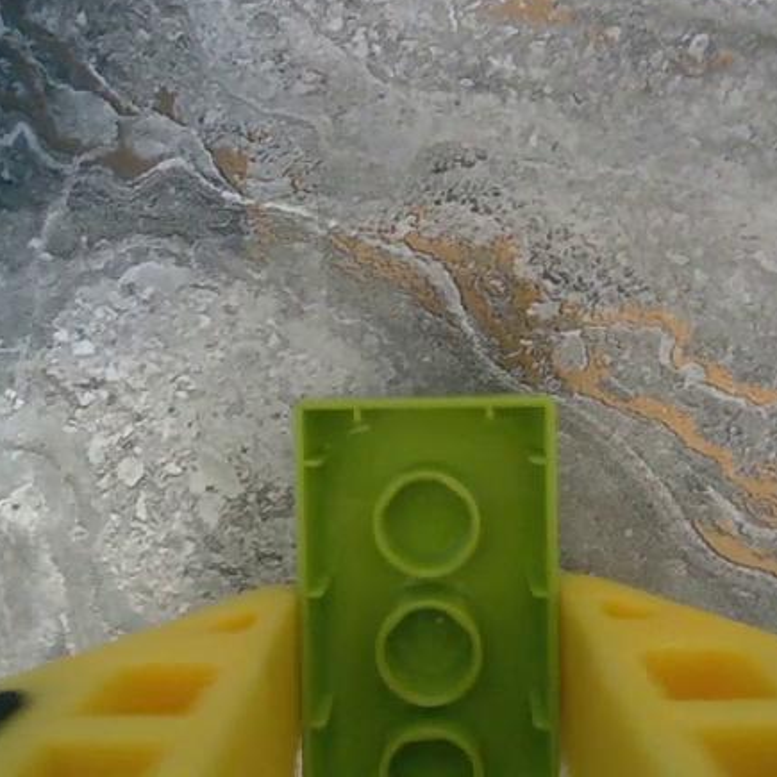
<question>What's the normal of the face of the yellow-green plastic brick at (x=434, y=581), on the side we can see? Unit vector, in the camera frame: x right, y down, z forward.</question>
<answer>(-0.09, 0.00, -1.00)</answer>
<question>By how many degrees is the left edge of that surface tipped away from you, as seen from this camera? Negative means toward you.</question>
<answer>2</answer>
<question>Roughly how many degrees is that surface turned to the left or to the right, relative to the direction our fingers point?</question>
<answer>3 degrees left</answer>
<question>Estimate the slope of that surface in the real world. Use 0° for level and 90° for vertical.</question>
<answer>3 degrees</answer>
